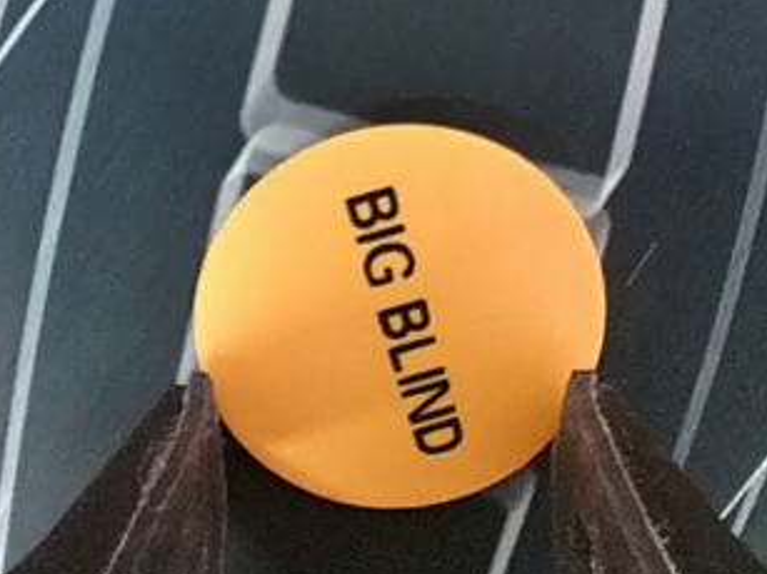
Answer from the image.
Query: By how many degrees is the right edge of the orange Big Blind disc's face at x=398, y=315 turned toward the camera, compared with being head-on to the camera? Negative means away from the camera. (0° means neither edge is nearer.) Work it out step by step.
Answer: Normal (right, down, forward): x=0.05, y=0.25, z=-0.97
Result: -4
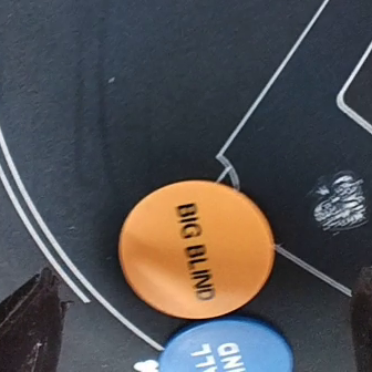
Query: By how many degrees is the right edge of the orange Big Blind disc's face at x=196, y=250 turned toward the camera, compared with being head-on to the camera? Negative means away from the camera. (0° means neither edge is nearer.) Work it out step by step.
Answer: Normal (right, down, forward): x=-0.06, y=0.22, z=-0.97
Result: 2
